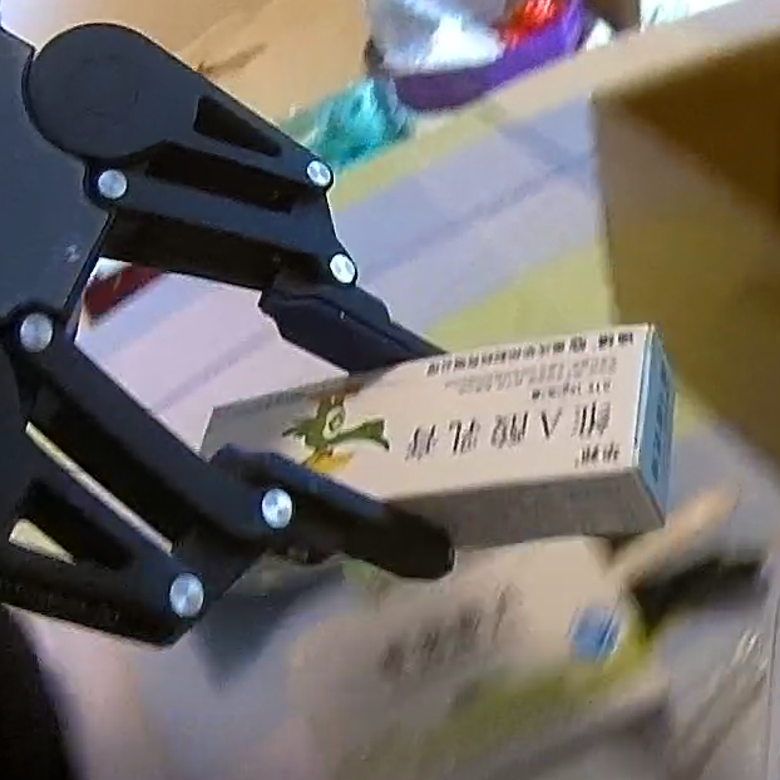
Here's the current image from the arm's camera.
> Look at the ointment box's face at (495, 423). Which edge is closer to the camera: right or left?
Right
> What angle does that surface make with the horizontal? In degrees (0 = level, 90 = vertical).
12°
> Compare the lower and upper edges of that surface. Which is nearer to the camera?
Lower
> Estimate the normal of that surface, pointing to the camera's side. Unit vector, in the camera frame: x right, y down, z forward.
[-0.46, -0.60, -0.65]
